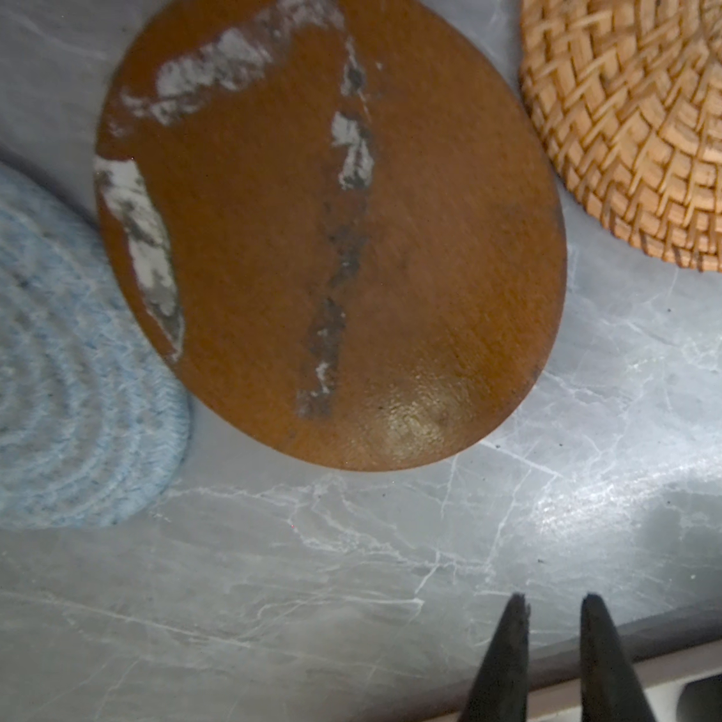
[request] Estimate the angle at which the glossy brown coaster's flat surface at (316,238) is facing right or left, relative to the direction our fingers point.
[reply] 3 degrees right
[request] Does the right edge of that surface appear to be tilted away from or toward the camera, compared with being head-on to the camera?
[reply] Toward the camera
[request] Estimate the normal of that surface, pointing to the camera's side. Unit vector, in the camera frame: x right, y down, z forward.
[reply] [-0.35, 0.34, -0.88]
